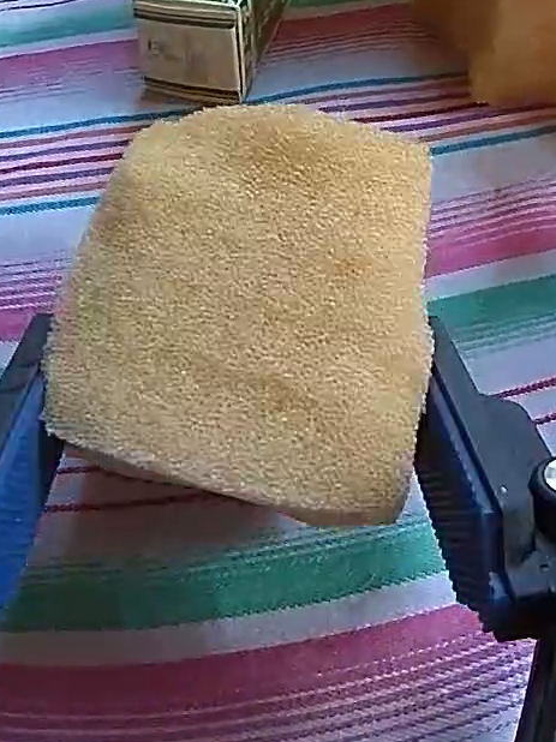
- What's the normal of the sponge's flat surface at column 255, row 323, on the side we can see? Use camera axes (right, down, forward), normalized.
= x=-0.06, y=-0.38, z=-0.92
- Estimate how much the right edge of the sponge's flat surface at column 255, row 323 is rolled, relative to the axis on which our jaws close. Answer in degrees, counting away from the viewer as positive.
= -7
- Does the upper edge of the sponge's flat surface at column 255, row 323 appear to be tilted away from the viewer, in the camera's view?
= yes
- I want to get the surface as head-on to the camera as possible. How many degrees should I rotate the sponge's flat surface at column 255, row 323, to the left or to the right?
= turn it 6 degrees to the right
